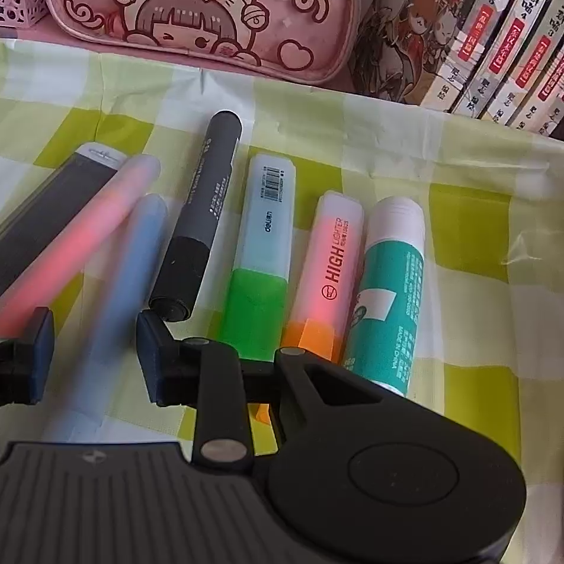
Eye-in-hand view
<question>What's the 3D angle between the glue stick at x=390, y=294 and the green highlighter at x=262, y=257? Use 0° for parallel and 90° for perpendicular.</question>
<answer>10°</answer>
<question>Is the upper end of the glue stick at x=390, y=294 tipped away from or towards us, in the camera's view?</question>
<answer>away from us</answer>
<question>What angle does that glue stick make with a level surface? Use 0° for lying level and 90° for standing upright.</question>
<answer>0°</answer>
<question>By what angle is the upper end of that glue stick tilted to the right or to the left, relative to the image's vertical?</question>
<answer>to the right by 7°</answer>
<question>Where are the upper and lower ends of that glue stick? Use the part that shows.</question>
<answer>x=398, y=197 and x=373, y=391</answer>
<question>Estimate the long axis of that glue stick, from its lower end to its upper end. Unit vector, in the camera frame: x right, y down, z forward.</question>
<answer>x=0.25, y=-0.76, z=0.60</answer>
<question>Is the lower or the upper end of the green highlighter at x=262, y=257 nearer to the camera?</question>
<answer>the lower end</answer>
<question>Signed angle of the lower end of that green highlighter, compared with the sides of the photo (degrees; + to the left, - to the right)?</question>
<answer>8</answer>
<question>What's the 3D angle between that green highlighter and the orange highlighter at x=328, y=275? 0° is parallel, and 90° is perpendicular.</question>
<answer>9°</answer>
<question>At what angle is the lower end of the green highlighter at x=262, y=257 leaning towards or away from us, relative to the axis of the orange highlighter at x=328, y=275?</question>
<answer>away from us by 1°</answer>
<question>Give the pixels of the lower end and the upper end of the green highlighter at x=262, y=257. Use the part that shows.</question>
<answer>x=245, y=358 and x=273, y=154</answer>
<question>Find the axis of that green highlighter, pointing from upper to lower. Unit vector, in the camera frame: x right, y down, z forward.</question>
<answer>x=-0.09, y=0.82, z=-0.57</answer>
